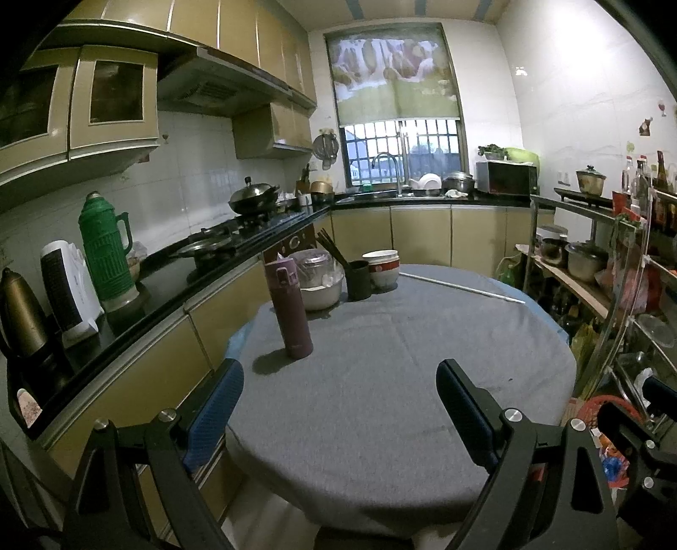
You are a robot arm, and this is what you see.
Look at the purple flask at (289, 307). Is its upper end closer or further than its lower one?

Closer

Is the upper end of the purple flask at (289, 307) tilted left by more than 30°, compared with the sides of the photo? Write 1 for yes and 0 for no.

0

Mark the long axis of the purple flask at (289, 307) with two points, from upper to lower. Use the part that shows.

(278, 257) and (303, 358)

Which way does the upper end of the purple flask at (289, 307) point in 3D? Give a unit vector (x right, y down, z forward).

[-0.13, -0.91, -0.39]

